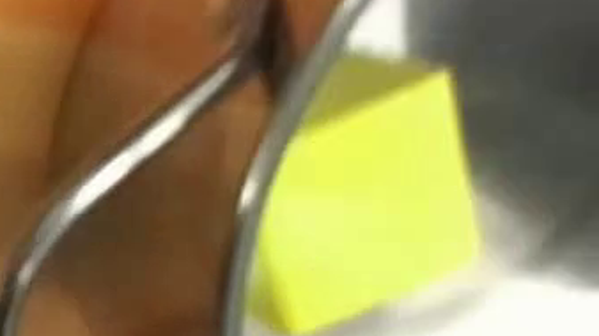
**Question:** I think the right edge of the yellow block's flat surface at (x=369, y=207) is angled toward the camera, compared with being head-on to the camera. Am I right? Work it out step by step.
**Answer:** Normal (right, down, forward): x=0.53, y=0.32, z=-0.78
Result: no

